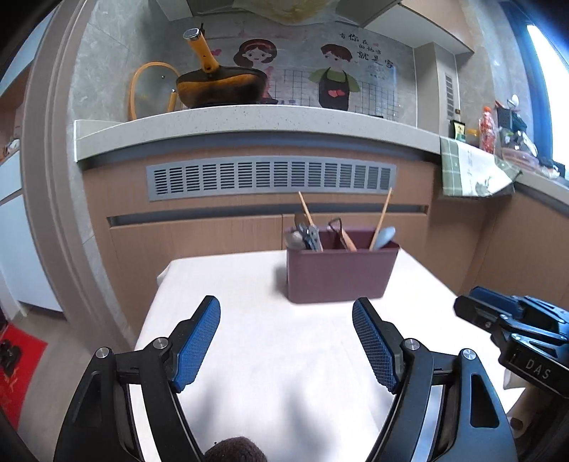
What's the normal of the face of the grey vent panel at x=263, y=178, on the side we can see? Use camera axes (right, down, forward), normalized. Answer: x=0.17, y=0.36, z=-0.92
